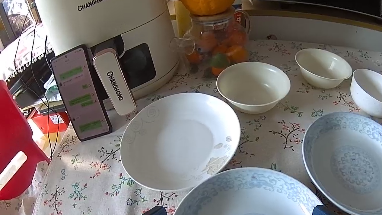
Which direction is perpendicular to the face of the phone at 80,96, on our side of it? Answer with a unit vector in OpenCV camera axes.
[0.03, 0.39, -0.92]
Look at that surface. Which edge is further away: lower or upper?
The lower edge.
